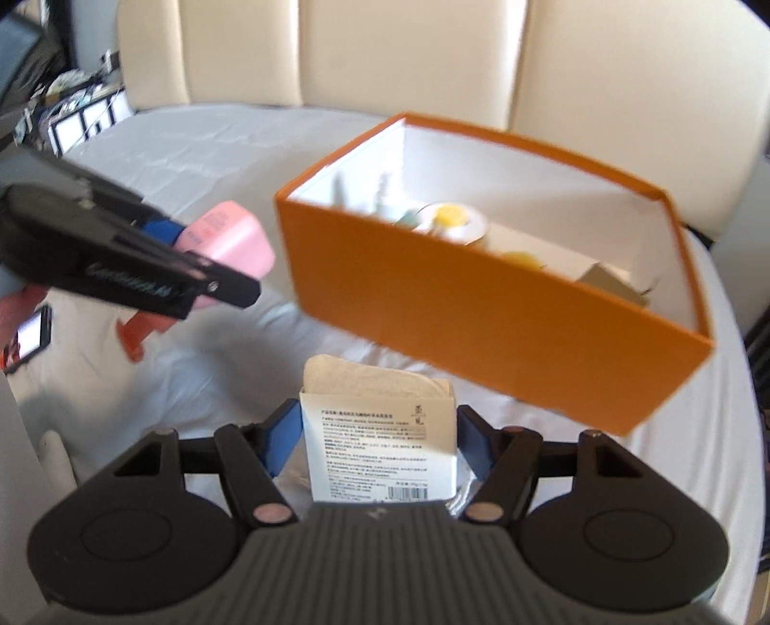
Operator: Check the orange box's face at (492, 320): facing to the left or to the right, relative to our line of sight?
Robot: Left.
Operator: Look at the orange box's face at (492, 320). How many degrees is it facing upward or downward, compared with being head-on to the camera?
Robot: 48° down.
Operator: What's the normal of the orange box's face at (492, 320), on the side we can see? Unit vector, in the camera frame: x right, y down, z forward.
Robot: x=-0.43, y=0.71, z=-0.55
